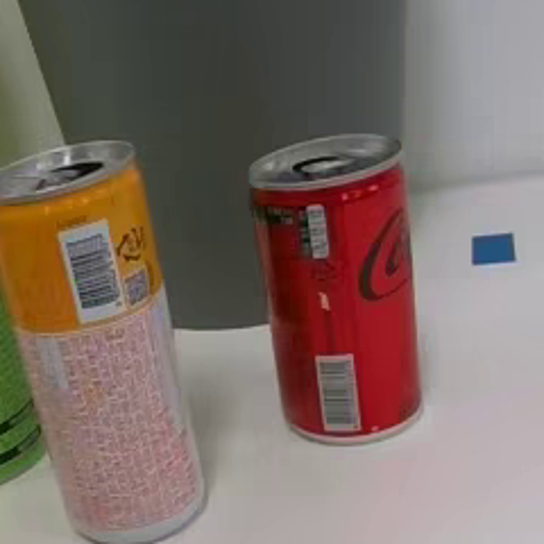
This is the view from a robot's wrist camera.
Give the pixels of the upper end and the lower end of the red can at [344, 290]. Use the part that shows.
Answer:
[328, 137] and [358, 440]
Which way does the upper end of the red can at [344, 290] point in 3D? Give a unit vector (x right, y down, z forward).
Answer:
[-0.14, -0.93, -0.35]
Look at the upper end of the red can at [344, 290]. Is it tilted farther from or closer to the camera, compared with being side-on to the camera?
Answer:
closer to the camera
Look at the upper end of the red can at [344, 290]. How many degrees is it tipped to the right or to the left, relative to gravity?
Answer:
0°
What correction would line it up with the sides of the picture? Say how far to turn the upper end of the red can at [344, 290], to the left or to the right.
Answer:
turn it 6° to the right
